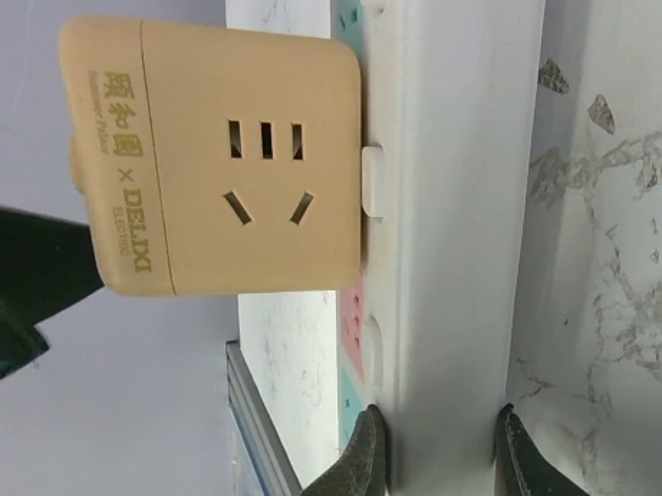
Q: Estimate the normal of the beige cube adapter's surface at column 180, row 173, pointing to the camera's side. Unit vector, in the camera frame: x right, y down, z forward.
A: [0.12, 0.19, -0.97]
